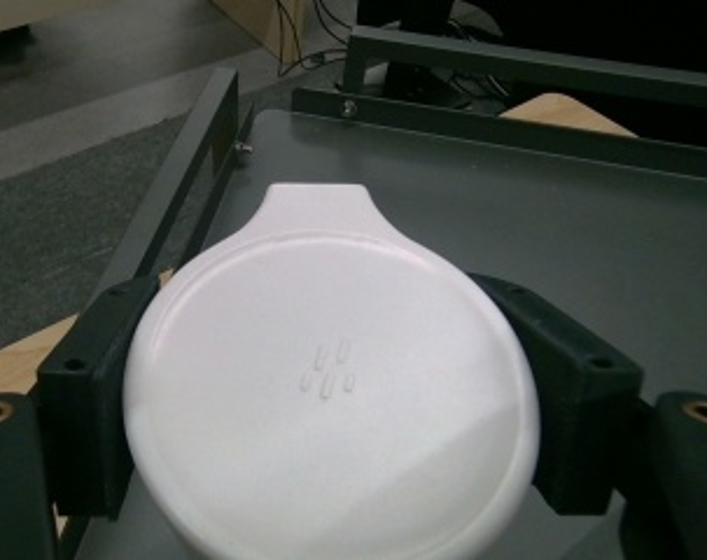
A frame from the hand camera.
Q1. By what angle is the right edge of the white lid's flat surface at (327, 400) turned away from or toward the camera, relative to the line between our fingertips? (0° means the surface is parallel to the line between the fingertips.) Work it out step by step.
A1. Normal (right, down, forward): (0.13, -0.54, -0.83)
Line between the fingertips: (0.98, 0.00, 0.19)
Result: 1° toward the camera

